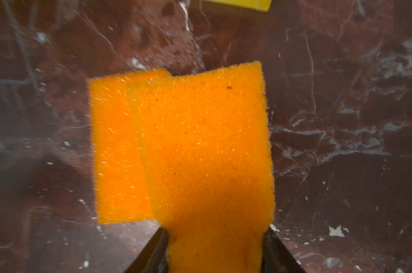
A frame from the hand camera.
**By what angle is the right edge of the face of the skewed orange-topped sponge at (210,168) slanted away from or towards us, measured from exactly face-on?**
towards us by 4 deg

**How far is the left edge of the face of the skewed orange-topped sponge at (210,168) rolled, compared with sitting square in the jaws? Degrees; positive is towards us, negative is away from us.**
-4

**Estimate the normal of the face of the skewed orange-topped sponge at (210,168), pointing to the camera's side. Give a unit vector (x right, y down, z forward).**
[-0.10, 0.02, -0.99]

